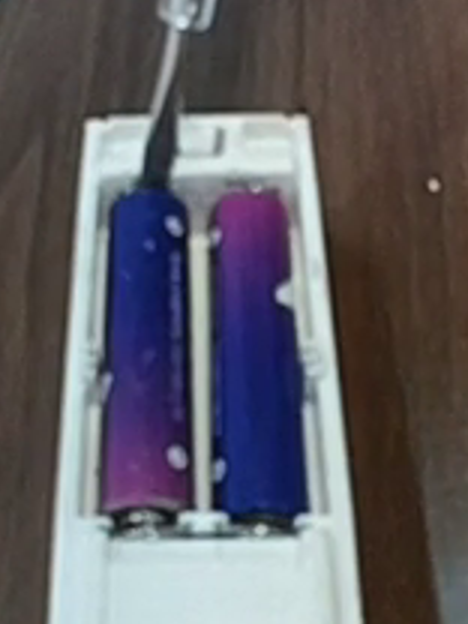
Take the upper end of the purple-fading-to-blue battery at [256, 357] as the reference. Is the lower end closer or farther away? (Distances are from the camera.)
Closer.
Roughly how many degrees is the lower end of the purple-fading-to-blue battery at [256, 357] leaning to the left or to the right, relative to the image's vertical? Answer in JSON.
{"direction": "right", "degrees": 2}
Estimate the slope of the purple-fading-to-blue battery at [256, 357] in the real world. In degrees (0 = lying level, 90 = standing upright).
4°.
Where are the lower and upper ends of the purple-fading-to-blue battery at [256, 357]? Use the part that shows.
[262, 522] and [249, 192]
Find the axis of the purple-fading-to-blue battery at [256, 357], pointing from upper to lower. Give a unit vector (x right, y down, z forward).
(0.02, 0.80, -0.60)
